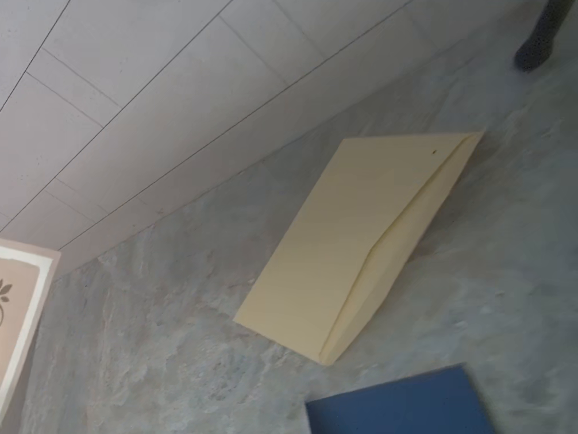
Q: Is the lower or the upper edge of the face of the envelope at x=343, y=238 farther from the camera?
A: The upper edge
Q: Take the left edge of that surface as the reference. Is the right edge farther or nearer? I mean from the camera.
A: Nearer
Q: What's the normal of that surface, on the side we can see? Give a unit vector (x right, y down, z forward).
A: [-0.51, -0.47, -0.72]
